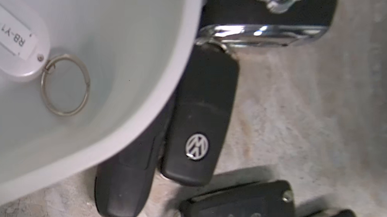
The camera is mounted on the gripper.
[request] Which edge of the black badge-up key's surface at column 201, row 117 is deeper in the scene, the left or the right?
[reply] Right
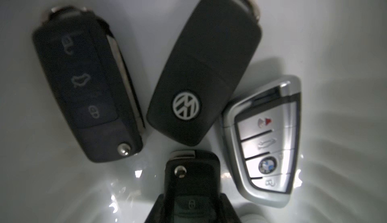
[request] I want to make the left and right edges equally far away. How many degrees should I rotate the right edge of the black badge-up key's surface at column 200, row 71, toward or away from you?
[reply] Turn it toward me by 5°
